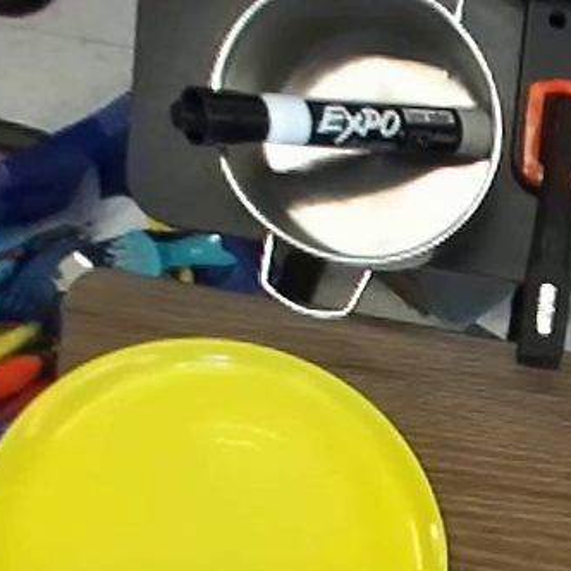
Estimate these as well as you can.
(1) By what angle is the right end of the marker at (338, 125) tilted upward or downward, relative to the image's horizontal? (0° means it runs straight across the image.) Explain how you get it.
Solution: Ends: right (492, 137); left (170, 111)
Result: 5 deg down
